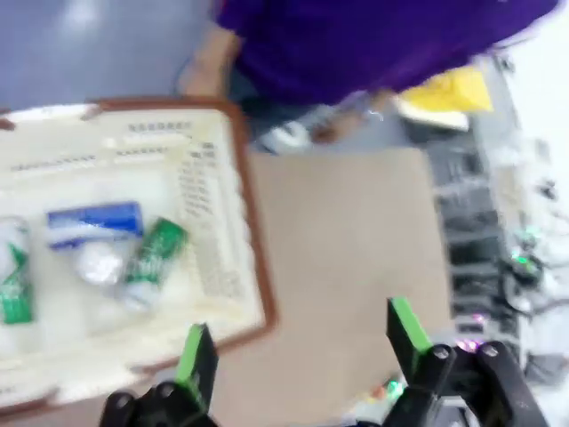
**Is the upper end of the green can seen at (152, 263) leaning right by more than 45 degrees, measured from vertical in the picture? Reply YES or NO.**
NO

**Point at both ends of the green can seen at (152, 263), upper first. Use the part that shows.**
(174, 222) and (132, 304)

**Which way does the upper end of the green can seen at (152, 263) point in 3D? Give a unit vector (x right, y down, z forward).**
(0.35, -0.83, 0.44)

